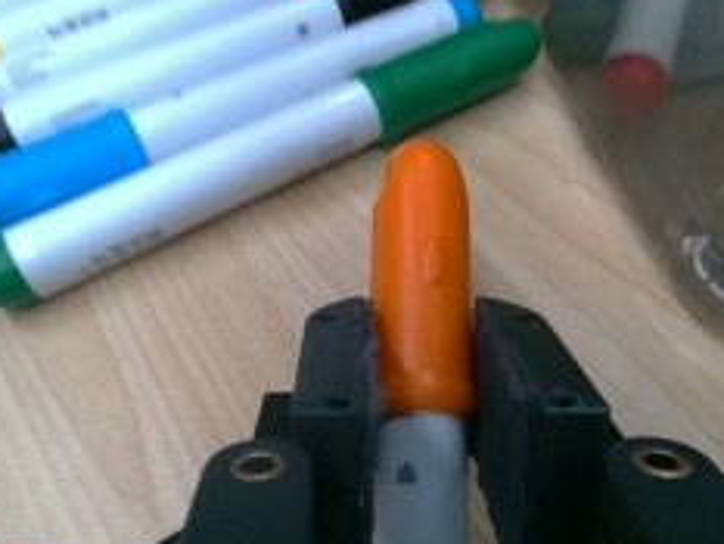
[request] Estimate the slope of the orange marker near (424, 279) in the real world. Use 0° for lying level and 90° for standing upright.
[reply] 4 deg
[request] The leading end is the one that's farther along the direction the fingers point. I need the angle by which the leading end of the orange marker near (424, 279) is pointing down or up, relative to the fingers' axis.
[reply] Up by 47 deg
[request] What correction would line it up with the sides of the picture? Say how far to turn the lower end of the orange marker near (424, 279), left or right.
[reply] Turn it left by 1 deg
